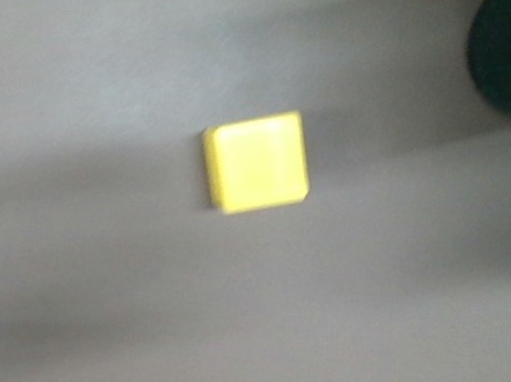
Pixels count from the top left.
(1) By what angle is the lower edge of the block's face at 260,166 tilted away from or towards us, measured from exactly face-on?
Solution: away by 4°
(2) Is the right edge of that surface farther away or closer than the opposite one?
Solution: farther away
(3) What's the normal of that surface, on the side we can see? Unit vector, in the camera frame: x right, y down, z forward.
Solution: [0.22, 0.10, -0.97]
